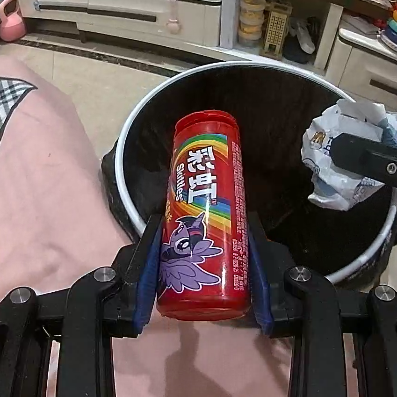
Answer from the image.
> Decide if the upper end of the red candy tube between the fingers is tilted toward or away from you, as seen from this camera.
Away
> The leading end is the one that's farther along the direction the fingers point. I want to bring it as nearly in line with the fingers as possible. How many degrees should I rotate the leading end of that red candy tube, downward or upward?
Turn it 36 degrees down
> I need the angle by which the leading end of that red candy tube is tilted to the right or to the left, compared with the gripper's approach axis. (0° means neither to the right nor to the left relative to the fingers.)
3 degrees right
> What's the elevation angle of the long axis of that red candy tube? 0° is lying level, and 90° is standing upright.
1 degree
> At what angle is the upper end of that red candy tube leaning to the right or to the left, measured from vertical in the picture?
2 degrees right
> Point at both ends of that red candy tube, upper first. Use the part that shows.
x=207, y=110 and x=201, y=321
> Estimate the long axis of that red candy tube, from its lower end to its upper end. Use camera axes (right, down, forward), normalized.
(0.04, -0.88, 0.48)
